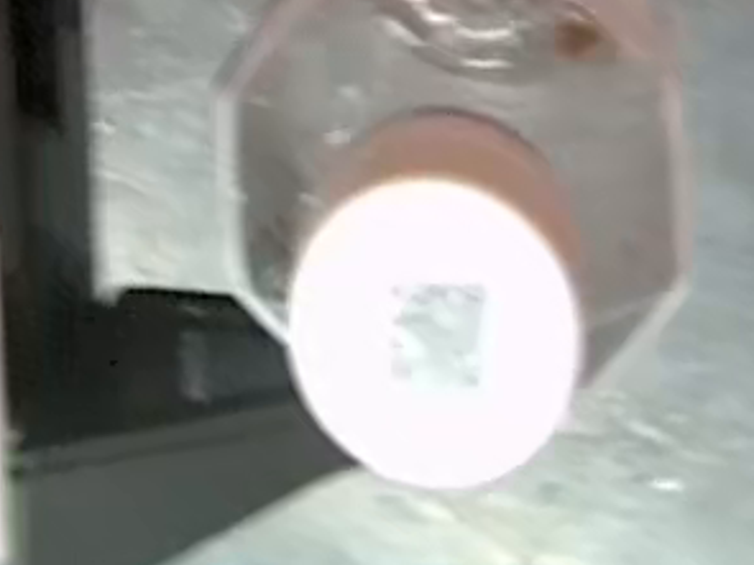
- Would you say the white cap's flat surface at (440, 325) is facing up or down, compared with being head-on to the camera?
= Down.
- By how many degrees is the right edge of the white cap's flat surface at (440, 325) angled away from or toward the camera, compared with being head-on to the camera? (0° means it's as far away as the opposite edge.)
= Toward the camera by 2 deg.
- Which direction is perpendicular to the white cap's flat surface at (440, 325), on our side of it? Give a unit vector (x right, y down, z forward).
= (-0.06, 0.30, -0.95)
